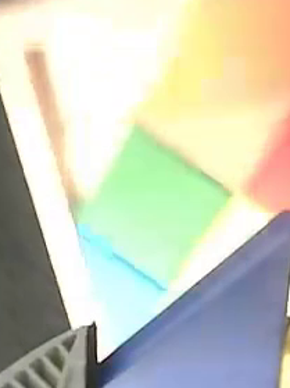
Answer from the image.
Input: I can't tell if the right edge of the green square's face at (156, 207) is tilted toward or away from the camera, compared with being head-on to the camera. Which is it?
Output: toward the camera
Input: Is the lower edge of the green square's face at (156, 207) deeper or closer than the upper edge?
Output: deeper
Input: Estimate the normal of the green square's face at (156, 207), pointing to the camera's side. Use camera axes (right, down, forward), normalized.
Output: [-0.28, 0.25, -0.93]
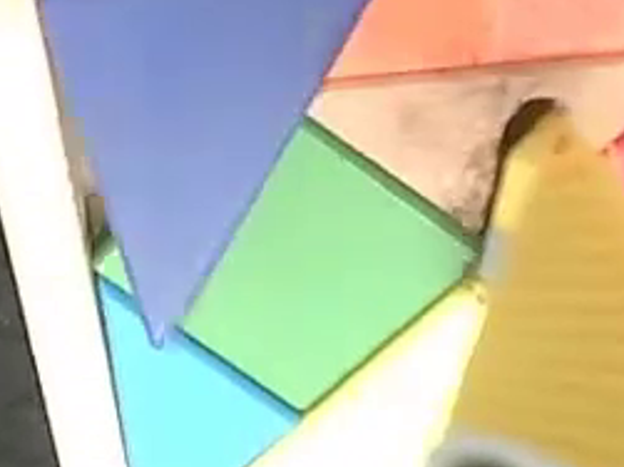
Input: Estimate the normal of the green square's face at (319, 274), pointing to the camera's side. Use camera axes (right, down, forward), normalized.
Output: [0.07, 0.60, -0.80]
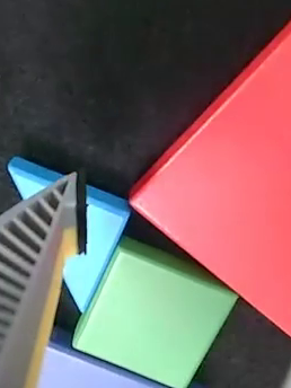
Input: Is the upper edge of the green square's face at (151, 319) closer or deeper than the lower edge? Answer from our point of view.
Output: closer
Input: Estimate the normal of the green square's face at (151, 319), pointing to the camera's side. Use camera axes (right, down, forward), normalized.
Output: [-0.02, 0.44, -0.90]
